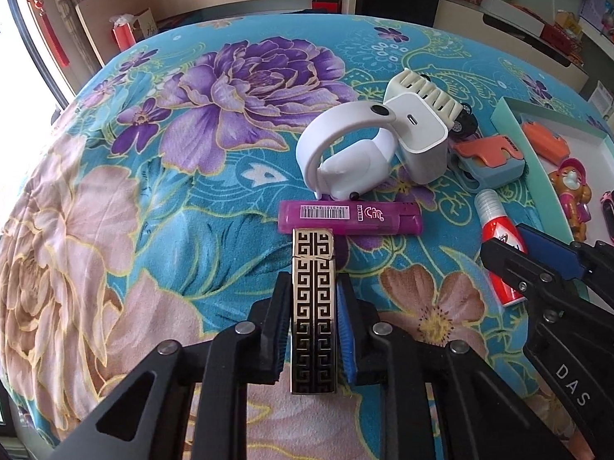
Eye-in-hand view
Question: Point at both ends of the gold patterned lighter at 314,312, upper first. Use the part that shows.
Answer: 312,228 and 316,394

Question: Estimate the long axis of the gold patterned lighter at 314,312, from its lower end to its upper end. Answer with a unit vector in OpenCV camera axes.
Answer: x=-0.01, y=-0.93, z=0.37

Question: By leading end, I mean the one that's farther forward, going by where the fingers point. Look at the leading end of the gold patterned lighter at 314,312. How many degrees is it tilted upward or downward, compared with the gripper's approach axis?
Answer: up by 49 degrees

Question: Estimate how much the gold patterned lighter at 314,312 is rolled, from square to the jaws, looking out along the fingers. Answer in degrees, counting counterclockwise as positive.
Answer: 1

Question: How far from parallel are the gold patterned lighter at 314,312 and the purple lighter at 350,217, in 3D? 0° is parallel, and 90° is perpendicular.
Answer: 86 degrees

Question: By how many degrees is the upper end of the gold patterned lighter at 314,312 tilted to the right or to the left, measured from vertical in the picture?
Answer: left by 1 degree

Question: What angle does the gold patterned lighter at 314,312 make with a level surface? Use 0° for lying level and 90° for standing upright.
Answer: 2 degrees

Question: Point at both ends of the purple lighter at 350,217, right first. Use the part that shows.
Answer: 422,220 and 278,213

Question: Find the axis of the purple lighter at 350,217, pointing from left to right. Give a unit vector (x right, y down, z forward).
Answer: x=1.00, y=0.05, z=-0.02

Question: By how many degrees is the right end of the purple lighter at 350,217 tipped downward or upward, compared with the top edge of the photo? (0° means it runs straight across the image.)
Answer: down by 3 degrees

